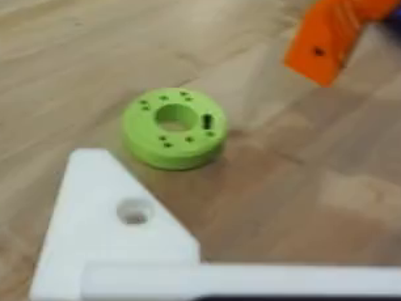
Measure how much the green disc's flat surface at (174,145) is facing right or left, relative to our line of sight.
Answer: 3 degrees right
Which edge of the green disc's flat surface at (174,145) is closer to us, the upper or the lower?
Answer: the lower edge
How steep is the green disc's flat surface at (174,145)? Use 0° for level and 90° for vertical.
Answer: 2 degrees
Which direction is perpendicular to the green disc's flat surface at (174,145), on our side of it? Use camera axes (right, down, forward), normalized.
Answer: x=0.07, y=-0.70, z=-0.71
